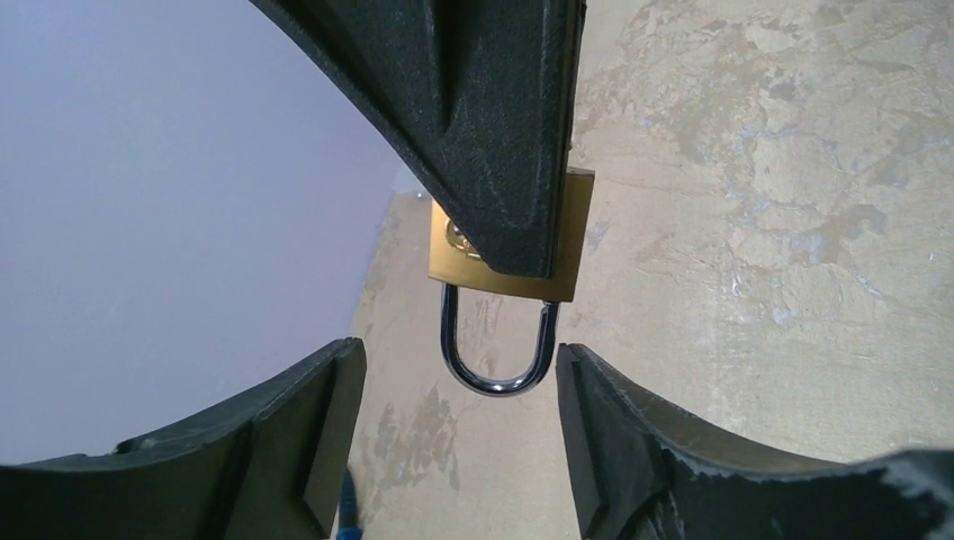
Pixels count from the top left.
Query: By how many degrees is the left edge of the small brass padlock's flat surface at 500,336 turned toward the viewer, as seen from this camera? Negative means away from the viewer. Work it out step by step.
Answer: Normal (right, down, forward): [-0.74, -0.41, -0.54]
Result: -49
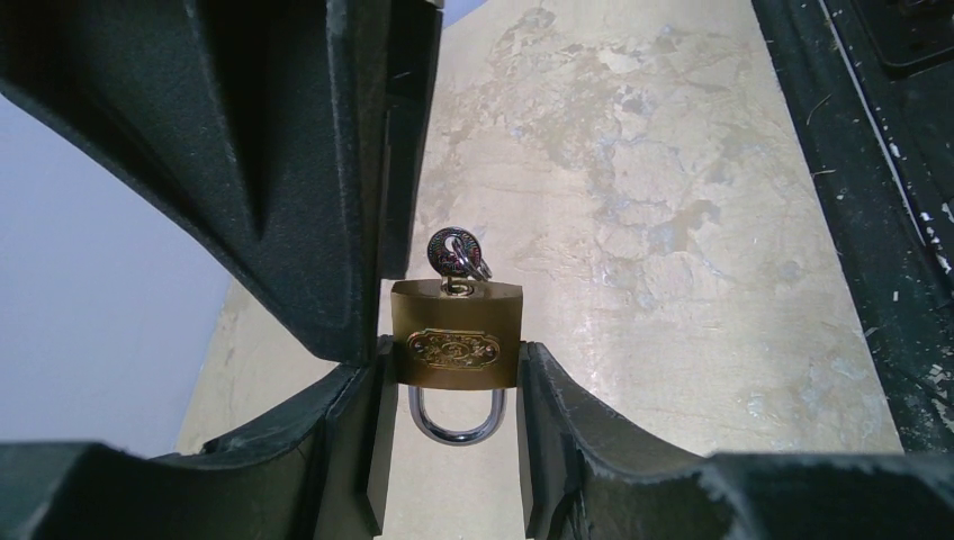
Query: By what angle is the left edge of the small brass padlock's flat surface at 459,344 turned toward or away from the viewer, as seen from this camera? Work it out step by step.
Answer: Normal (right, down, forward): [-0.08, 0.36, -0.93]
Result: 8° away.
